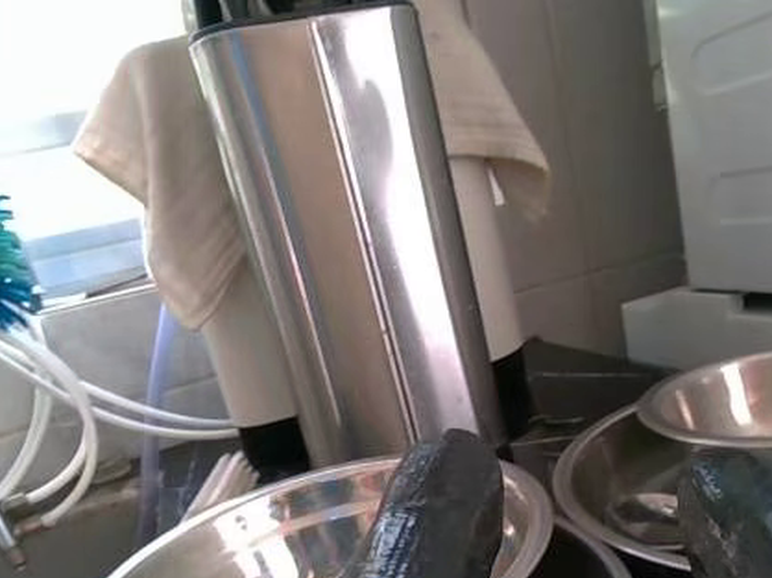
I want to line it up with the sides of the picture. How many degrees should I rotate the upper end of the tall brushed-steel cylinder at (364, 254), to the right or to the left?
Turn it 15 deg right.

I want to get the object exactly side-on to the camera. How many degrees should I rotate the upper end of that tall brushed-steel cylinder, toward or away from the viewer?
Turn it 2 deg away from the viewer.

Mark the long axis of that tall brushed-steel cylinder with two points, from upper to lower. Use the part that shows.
(296, 8) and (422, 466)

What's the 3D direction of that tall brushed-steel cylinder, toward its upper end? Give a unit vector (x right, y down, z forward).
(-0.25, -0.96, -0.08)

